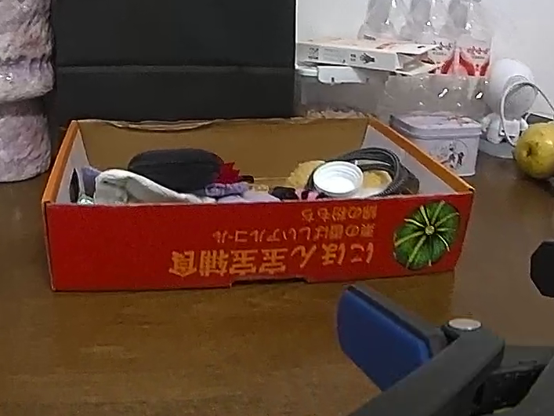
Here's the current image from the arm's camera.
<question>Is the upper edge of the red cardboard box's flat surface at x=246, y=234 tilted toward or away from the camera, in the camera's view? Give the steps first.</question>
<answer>Normal (right, down, forward): [0.22, 0.43, -0.87]
Result: toward</answer>
